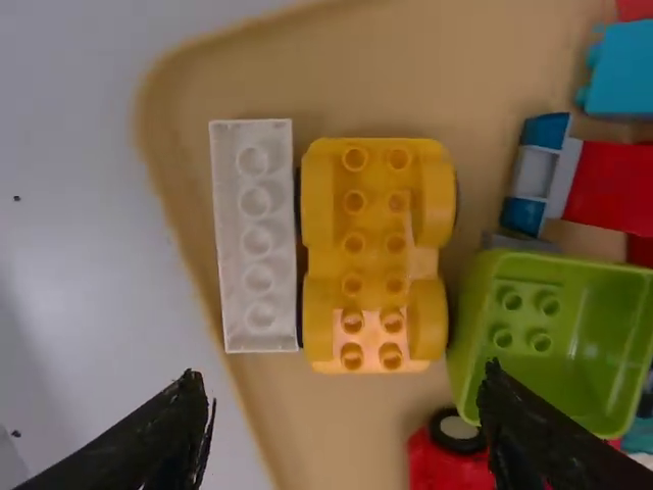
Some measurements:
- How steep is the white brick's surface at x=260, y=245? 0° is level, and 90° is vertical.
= 4°.
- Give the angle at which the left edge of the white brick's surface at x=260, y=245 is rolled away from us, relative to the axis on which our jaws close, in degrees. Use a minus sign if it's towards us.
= 3
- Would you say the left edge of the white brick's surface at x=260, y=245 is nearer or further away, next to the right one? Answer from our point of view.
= Further away.
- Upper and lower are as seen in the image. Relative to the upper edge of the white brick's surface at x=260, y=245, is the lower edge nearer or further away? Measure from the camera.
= Further away.
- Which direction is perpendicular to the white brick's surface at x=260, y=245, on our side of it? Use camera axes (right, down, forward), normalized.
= x=-0.08, y=0.17, z=-0.98
